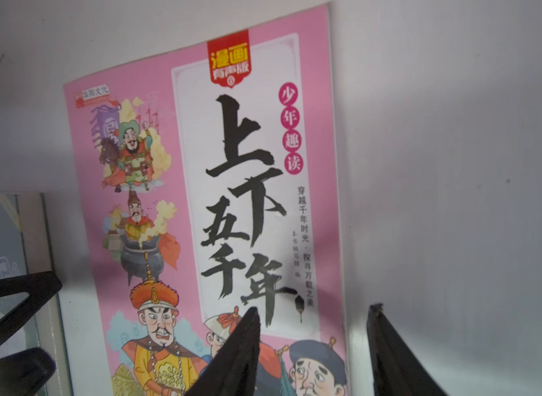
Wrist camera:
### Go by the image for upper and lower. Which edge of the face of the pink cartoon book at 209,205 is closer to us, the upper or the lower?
The upper edge

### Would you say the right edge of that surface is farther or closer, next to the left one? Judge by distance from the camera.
Closer

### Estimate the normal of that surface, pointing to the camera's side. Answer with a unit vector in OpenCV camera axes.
[-0.46, 0.13, -0.88]

